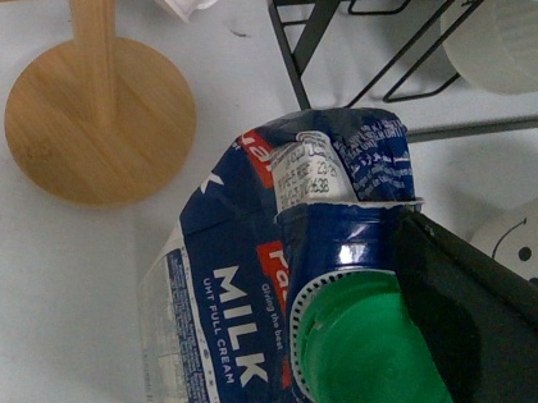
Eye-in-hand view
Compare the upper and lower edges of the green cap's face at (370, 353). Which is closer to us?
The upper edge
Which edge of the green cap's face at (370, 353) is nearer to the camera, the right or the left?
The left edge
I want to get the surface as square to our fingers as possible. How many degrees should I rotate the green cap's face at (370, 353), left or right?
Turn it right by 7 degrees
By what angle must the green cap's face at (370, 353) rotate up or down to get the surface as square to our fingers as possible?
Turn it down by 34 degrees
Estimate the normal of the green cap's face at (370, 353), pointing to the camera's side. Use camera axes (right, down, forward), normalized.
[0.18, 0.12, -0.98]
